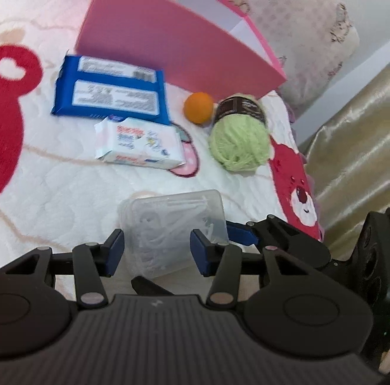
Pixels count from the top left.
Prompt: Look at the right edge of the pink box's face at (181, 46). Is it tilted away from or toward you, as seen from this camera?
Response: away

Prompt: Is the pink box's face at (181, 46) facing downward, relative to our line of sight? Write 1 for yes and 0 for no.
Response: 1

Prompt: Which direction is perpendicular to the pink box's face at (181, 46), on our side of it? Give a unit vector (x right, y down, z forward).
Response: x=0.11, y=0.96, z=-0.26

